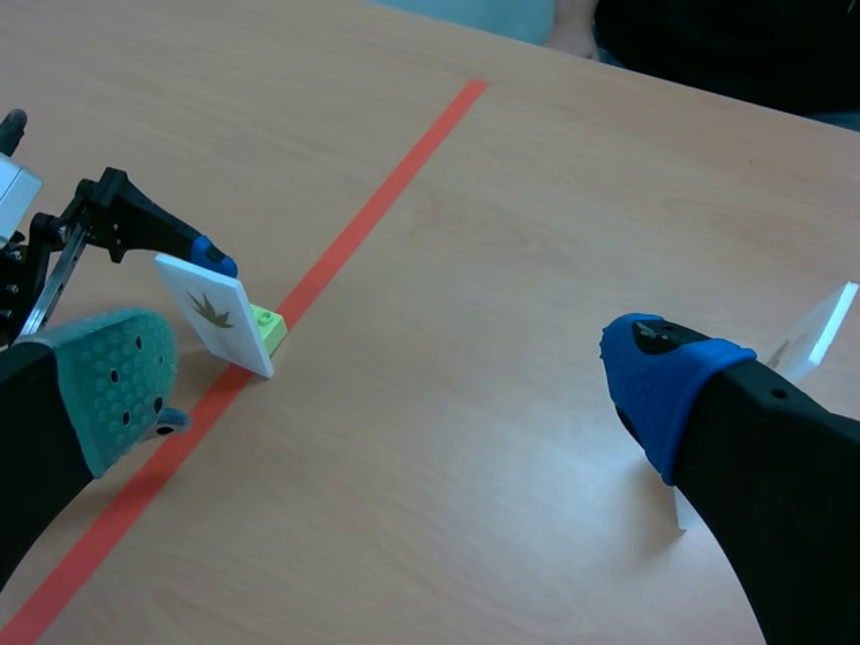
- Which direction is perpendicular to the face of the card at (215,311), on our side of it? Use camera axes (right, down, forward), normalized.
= (-0.40, 0.73, -0.56)
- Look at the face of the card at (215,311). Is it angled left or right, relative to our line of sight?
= left
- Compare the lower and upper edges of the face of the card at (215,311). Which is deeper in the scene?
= the lower edge
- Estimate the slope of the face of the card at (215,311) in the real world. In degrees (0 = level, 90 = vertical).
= 85 degrees
